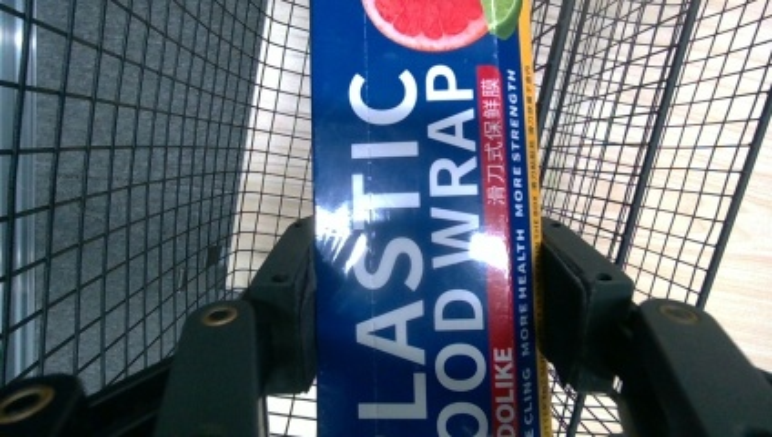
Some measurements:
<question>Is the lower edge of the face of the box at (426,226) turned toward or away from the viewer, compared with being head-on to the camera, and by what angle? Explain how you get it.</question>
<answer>Normal (right, down, forward): [-0.03, 0.01, -1.00]
Result: Away from the viewer by 1 deg.</answer>
